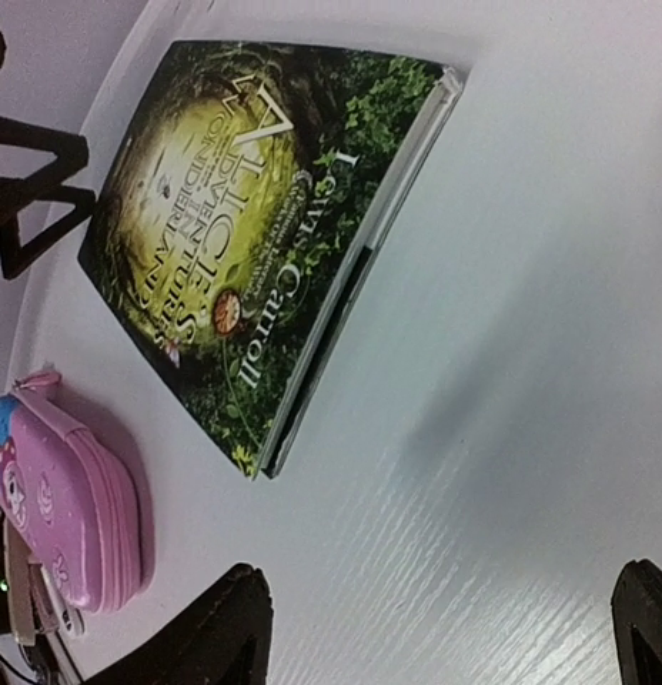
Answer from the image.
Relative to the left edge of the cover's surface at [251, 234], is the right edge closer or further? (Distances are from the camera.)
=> Closer.
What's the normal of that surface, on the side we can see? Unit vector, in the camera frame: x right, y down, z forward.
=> (-0.65, -0.09, -0.76)
